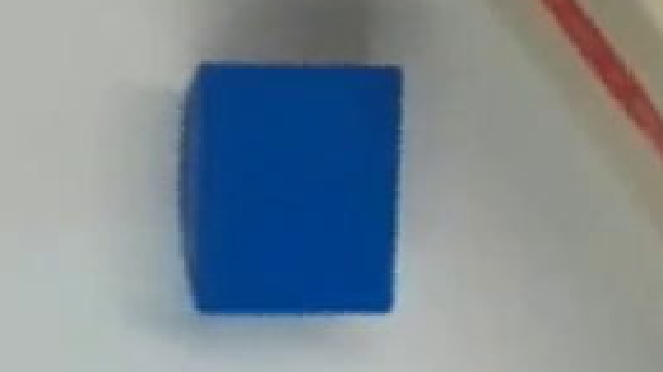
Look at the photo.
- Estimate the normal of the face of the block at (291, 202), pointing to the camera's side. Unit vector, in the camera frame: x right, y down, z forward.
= x=0.20, y=0.19, z=-0.96
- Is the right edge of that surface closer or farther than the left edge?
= farther
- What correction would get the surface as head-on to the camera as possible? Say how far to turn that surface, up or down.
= turn it up by 11°
